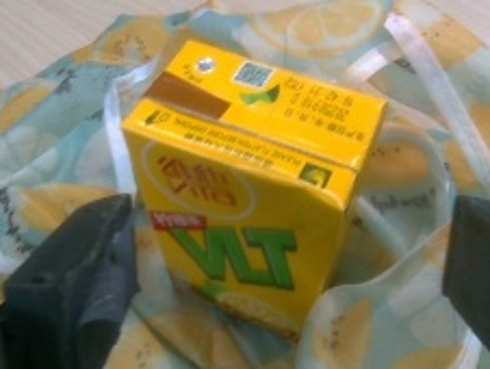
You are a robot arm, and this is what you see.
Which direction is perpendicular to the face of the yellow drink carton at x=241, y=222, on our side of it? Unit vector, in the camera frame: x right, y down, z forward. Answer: [-0.40, 0.70, -0.60]
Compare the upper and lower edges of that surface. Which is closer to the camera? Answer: the upper edge
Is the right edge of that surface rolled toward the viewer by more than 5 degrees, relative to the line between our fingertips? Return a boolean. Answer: true
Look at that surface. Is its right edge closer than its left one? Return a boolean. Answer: true
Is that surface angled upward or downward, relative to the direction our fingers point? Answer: downward
